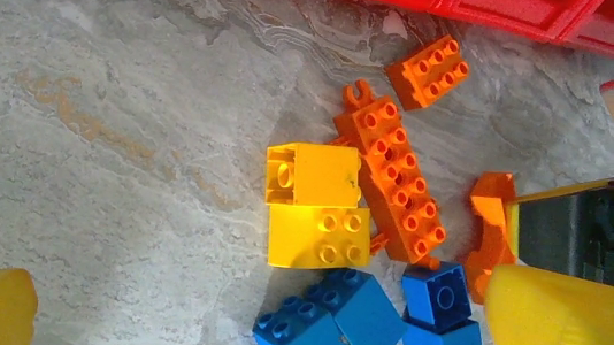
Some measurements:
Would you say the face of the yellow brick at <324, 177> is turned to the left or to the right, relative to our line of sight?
To the right
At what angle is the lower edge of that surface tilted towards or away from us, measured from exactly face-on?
Towards us by 1°
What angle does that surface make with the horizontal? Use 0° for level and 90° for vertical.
1°
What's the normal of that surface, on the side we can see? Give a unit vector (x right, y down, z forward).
(0.51, -0.02, -0.86)
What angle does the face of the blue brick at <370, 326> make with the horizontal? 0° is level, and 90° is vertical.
0°
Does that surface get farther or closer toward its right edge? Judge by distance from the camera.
Farther
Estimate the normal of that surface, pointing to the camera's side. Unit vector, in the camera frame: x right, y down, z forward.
(0.53, -0.04, -0.85)
